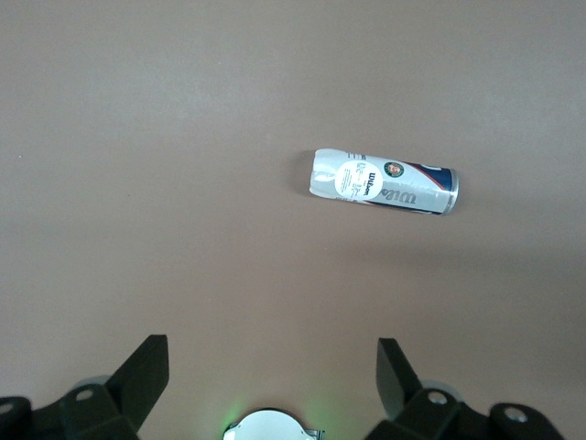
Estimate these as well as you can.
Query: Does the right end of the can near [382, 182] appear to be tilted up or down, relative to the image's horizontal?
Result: Down
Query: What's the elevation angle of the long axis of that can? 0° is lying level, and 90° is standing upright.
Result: 1°
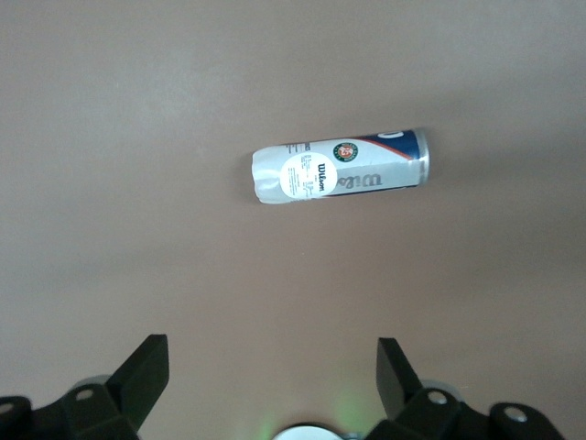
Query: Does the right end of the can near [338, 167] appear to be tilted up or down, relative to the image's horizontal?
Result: Up
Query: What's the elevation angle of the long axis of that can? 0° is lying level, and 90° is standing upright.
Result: 2°
